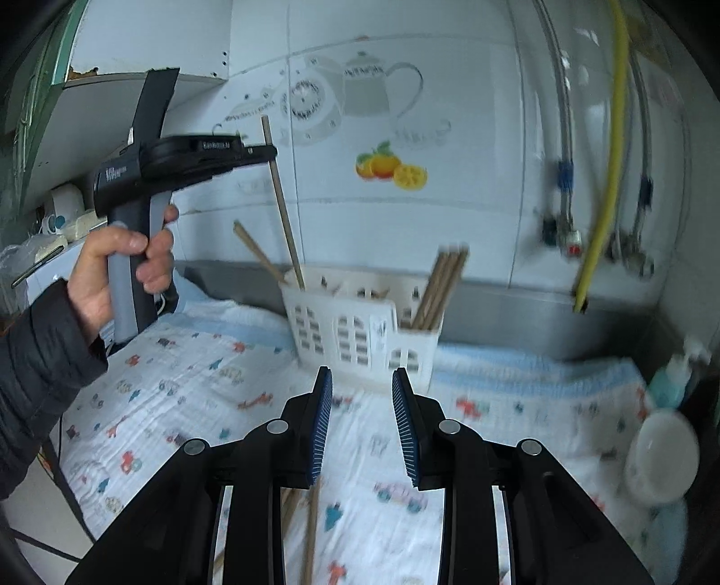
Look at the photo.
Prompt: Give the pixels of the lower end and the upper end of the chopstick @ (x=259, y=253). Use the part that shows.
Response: (x=286, y=285) and (x=233, y=222)

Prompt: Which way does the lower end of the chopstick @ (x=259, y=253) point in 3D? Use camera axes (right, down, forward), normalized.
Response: (0.49, 0.68, 0.54)

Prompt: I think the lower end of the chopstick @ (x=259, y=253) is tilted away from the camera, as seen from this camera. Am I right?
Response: yes

